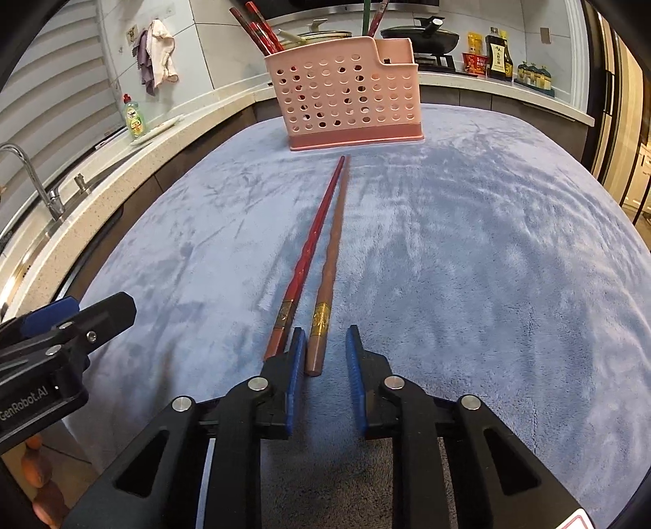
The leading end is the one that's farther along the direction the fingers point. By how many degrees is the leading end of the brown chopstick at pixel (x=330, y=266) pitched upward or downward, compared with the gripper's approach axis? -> up by 34 degrees
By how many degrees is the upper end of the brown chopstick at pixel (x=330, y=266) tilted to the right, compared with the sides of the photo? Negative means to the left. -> 10
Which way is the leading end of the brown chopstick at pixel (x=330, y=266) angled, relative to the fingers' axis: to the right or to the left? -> right
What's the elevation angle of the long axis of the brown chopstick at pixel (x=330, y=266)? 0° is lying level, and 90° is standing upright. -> 1 degree
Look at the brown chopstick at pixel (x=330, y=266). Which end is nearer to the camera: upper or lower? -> lower
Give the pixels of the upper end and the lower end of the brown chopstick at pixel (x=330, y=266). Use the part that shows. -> (x=348, y=157) and (x=311, y=376)
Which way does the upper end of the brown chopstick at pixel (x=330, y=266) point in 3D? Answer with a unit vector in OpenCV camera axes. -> (0.14, -0.72, 0.68)
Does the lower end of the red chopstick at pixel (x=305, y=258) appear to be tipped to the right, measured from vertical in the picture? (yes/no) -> no
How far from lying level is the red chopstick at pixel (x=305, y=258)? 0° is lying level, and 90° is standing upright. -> 1 degree
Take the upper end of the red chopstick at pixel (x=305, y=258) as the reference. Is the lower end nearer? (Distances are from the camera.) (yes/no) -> yes
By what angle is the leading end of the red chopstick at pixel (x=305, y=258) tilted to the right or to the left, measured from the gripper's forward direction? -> right by 14 degrees
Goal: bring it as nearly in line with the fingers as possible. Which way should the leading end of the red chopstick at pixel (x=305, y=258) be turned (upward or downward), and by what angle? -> turn it down by 35 degrees
